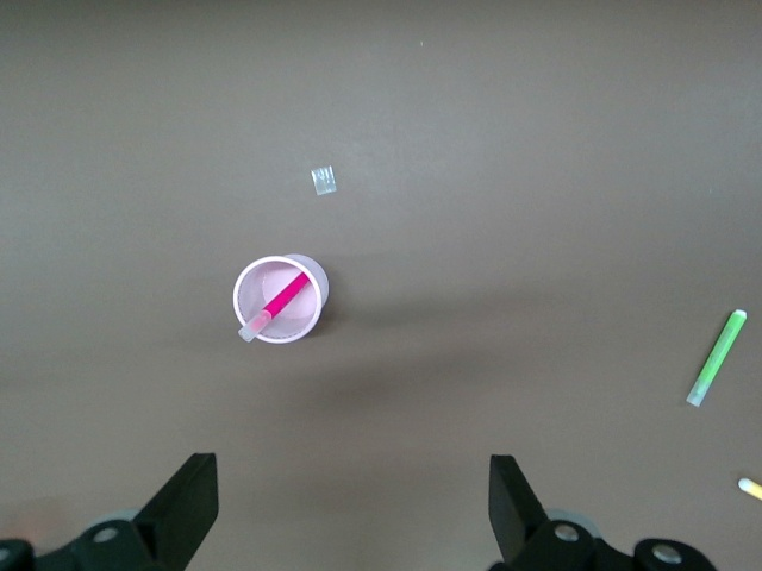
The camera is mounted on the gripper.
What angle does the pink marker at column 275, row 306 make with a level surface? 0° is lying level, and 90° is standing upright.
42 degrees.
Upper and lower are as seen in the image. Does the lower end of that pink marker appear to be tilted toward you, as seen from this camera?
Yes.
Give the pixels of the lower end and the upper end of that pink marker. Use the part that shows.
column 243, row 339 and column 306, row 275
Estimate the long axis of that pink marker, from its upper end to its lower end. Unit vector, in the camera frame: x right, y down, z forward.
x=-0.52, y=0.63, z=-0.58
